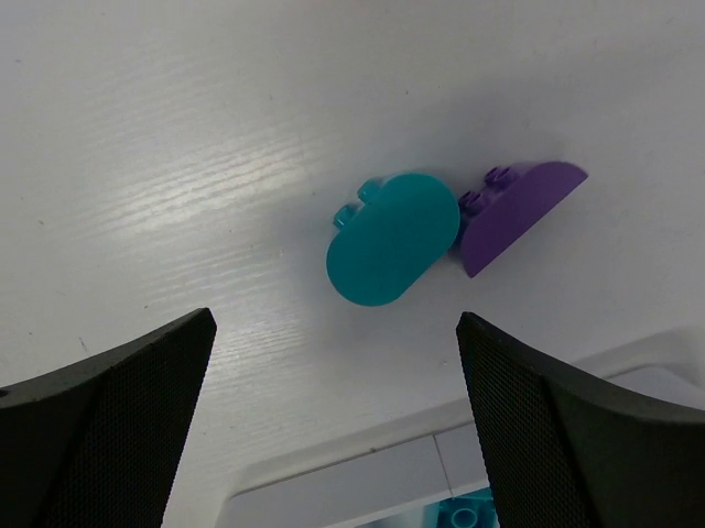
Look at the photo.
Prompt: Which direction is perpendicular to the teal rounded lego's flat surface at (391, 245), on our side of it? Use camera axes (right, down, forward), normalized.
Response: [-0.02, 0.25, -0.97]

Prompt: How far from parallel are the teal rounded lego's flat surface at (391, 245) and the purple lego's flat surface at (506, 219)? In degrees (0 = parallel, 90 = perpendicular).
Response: 3 deg

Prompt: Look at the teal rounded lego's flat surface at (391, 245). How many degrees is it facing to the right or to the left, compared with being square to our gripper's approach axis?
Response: 1 deg left

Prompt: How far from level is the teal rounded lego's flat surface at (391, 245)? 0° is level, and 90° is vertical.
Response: 1 deg

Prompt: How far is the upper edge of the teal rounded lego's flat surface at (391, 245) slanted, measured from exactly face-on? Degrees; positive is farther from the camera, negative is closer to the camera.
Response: -12

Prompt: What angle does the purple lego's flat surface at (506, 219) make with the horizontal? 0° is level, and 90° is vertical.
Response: 3 deg

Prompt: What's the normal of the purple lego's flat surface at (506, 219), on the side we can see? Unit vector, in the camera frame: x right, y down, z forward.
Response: [-0.03, 0.19, -0.98]

